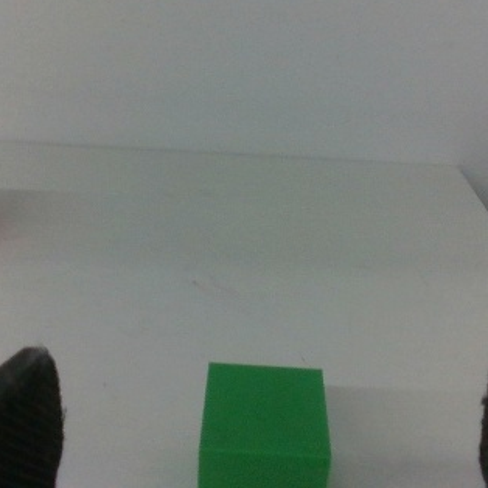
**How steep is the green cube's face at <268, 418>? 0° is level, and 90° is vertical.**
2°

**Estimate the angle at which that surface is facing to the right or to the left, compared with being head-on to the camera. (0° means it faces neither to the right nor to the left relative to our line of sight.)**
6° to the right

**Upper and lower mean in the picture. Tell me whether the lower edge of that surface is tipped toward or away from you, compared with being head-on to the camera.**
Toward me

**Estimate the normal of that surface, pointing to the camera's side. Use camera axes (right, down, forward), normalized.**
[0.06, -0.85, -0.52]

